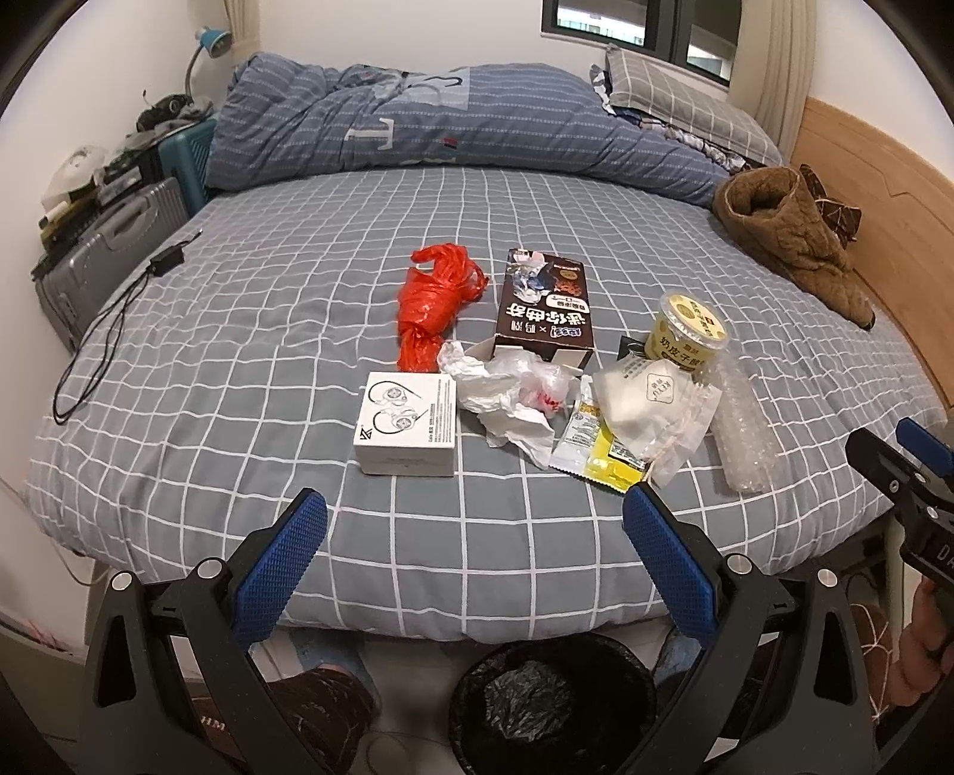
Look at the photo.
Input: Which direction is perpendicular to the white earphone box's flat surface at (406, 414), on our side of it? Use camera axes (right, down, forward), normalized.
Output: (0.05, -0.68, -0.73)
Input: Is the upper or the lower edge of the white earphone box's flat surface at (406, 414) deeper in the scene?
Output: the upper edge
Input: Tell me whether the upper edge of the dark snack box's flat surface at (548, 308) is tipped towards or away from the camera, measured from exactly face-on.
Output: away from the camera
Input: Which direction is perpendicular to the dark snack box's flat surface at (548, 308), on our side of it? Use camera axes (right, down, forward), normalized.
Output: (0.04, -0.60, -0.80)
